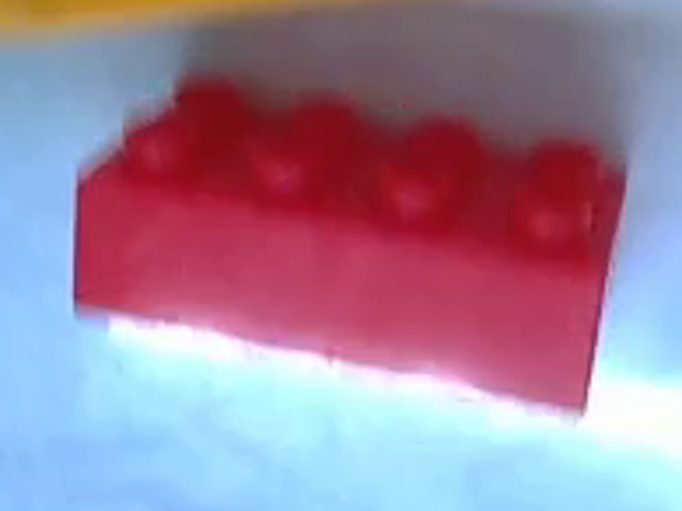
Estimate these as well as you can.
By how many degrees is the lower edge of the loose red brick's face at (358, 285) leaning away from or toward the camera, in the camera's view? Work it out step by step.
Normal (right, down, forward): x=-0.25, y=0.38, z=-0.89
Result: away from the camera by 24°
